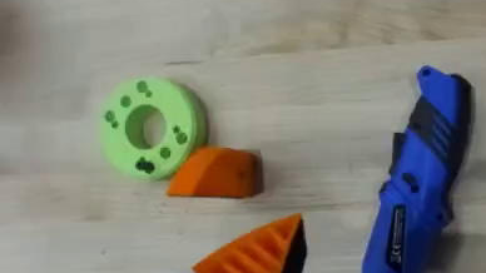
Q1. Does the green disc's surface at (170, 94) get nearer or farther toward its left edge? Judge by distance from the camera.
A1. Farther

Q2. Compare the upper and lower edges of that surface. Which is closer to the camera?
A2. The lower edge

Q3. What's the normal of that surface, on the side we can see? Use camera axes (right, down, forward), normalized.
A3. [-0.45, -0.13, -0.88]

